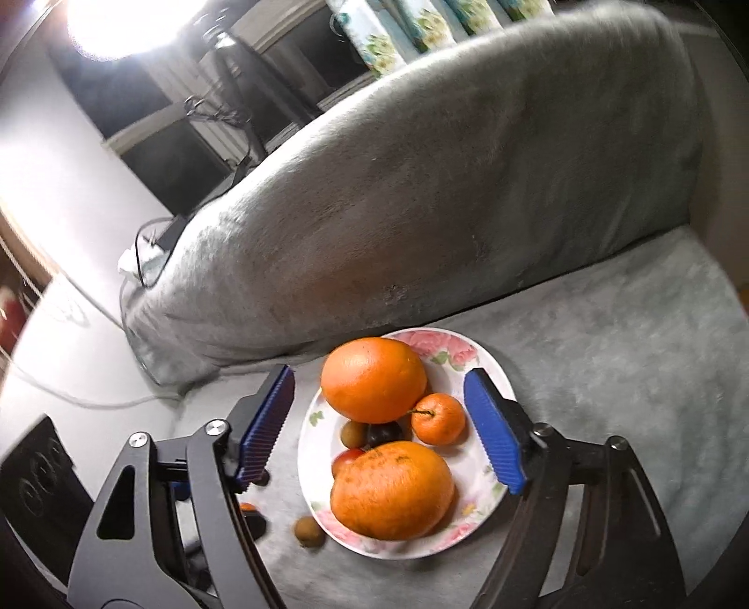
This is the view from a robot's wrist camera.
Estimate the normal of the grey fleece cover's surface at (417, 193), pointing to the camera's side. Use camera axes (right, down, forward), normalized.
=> [-0.07, 0.71, -0.70]
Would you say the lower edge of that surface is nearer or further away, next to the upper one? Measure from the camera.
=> Further away
